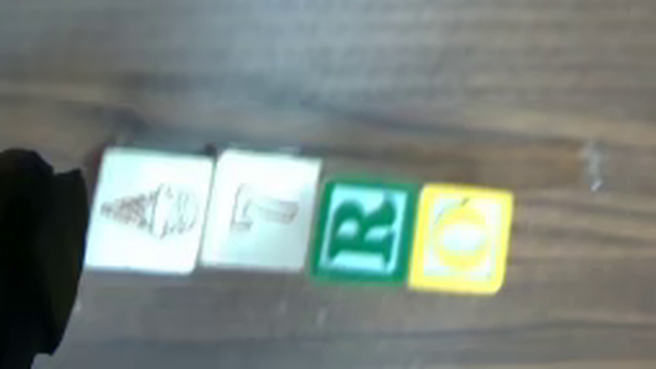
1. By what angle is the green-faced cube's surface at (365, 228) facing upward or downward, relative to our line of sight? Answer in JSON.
{"direction": "down", "degrees": 12}
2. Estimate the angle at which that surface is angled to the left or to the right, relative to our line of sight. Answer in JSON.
{"direction": "right", "degrees": 15}
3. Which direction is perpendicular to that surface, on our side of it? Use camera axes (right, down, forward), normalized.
(0.21, 0.15, -0.97)
